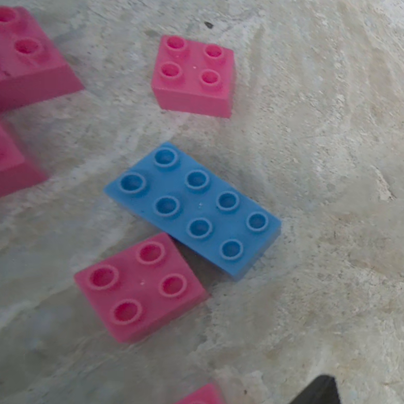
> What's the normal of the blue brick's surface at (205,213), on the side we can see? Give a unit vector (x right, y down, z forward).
[-0.12, -0.36, -0.92]
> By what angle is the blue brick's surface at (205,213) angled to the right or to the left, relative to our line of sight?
Left by 7°
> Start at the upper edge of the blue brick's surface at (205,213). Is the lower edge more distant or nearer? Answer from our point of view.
Nearer
